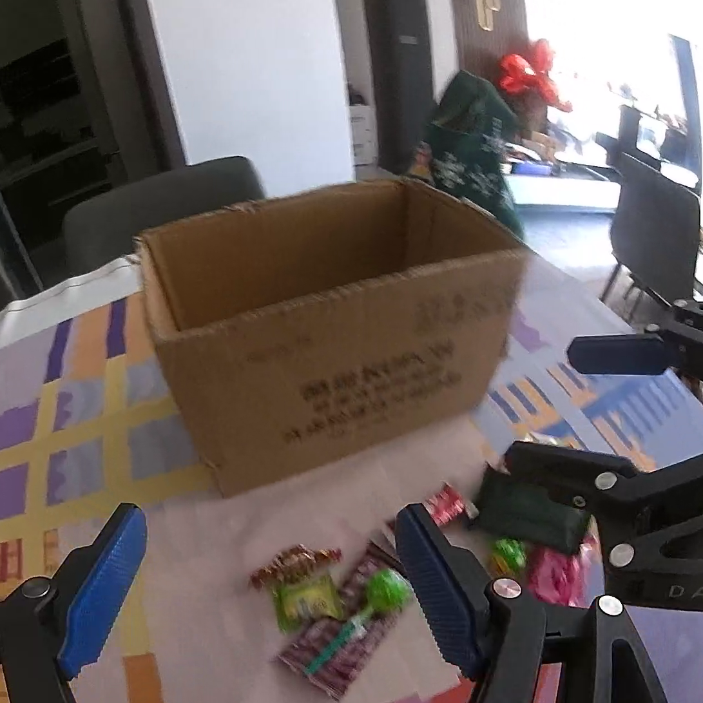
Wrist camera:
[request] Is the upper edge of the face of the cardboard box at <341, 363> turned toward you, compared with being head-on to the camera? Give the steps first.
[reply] Normal (right, down, forward): [0.42, 0.62, -0.66]
Result: Yes
